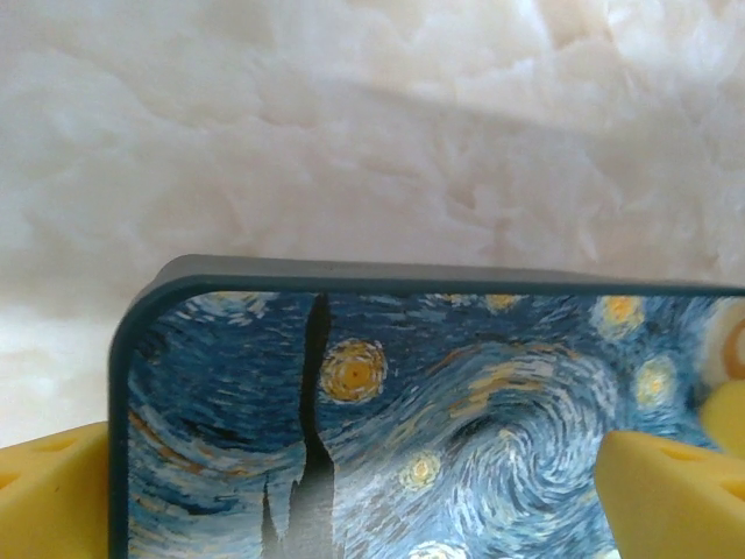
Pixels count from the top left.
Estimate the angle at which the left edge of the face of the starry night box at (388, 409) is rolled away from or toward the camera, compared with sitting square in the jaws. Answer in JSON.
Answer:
{"direction": "toward", "degrees": 22}
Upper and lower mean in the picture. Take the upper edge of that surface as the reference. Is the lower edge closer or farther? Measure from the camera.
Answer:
farther
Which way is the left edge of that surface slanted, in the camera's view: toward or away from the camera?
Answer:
toward
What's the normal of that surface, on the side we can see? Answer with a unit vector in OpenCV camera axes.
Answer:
[0.39, 0.13, -0.91]
